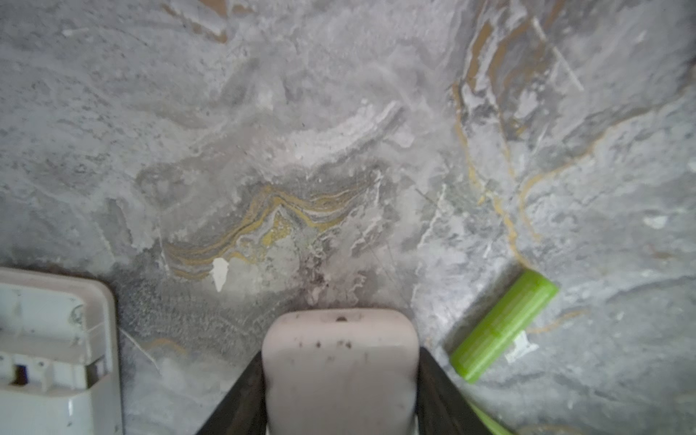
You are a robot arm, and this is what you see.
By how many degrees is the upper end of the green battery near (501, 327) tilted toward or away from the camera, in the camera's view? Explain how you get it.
Ends: upper (545, 277); lower (459, 375)
Axis, lower to upper (right, down, forward): [0.58, -0.80, -0.13]
Result: 5 degrees toward the camera
